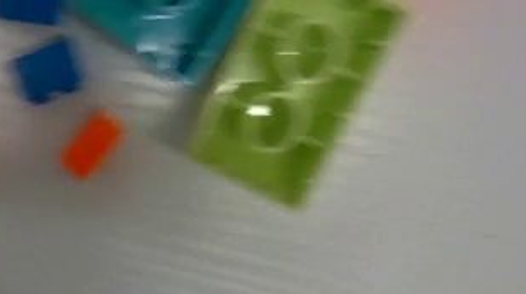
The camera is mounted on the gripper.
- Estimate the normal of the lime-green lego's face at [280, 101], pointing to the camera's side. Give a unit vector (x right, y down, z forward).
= (0.20, 0.22, -0.95)
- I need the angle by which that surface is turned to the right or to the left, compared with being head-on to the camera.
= 13° to the right
